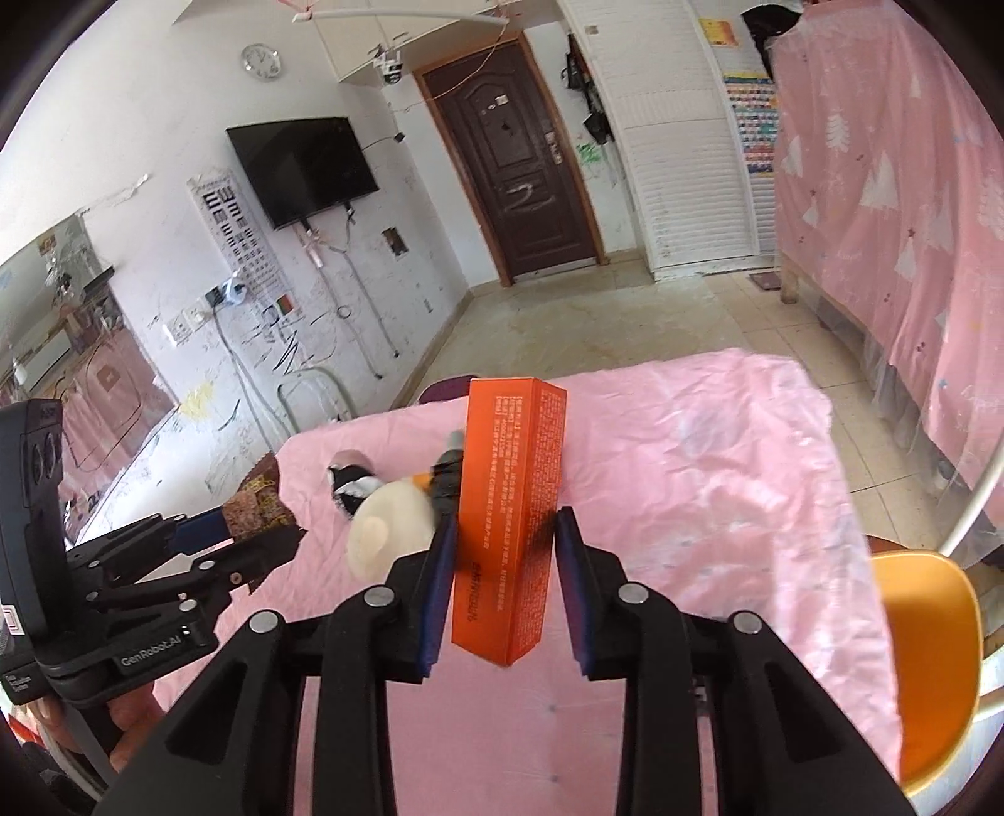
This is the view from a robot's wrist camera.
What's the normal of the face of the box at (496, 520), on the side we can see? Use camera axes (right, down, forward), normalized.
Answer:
[-0.48, -0.14, -0.87]
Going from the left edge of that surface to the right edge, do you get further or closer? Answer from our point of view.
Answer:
closer
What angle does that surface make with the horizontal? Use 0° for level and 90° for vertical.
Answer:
43 degrees
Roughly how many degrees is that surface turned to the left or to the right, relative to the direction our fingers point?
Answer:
left by 30 degrees
